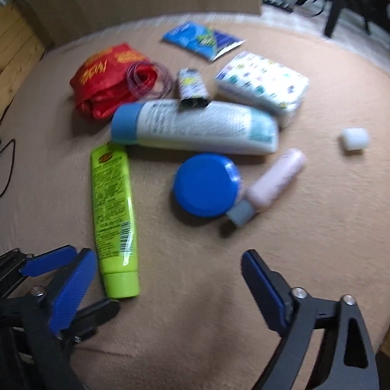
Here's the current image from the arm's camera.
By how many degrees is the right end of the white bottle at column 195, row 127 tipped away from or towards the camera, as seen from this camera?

14° towards the camera

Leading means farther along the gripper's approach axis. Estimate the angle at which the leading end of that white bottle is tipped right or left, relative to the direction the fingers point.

71° left

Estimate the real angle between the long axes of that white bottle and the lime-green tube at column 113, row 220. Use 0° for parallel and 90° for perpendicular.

64°

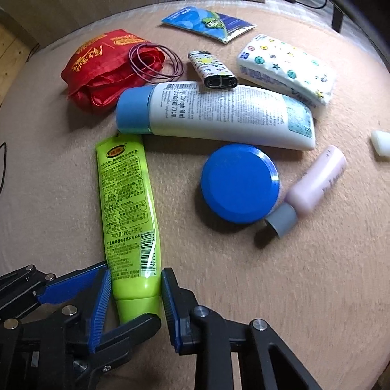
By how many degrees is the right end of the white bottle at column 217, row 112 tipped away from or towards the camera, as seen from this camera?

9° towards the camera

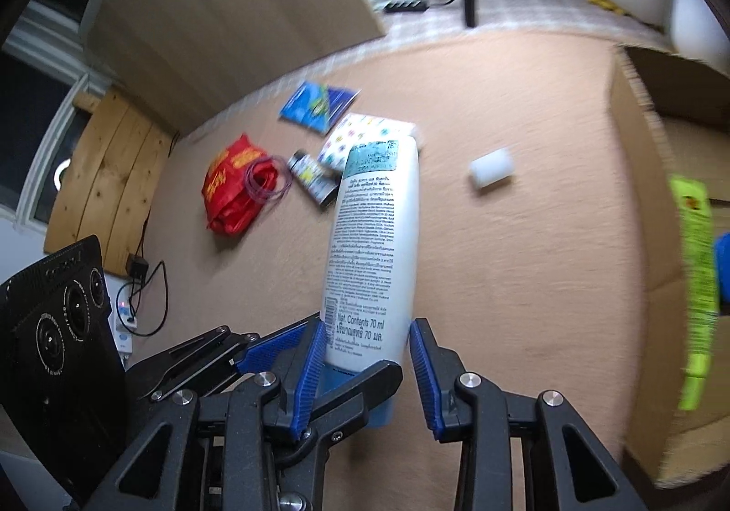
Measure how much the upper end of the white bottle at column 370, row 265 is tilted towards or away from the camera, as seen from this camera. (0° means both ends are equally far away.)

7° away from the camera

